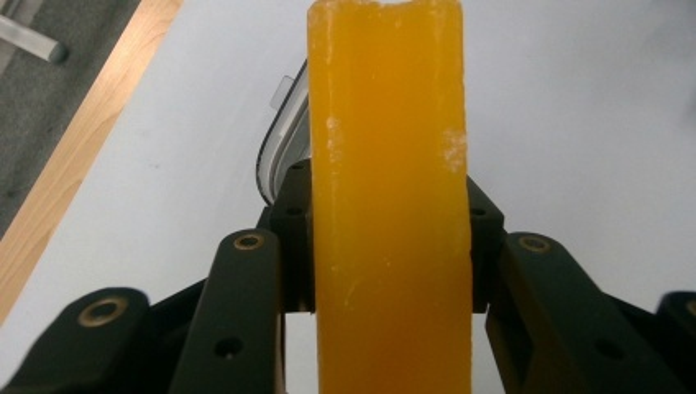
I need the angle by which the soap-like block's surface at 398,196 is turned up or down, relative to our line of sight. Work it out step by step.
Normal (right, down, forward): x=0.04, y=-0.02, z=-1.00
Result: up by 1 deg
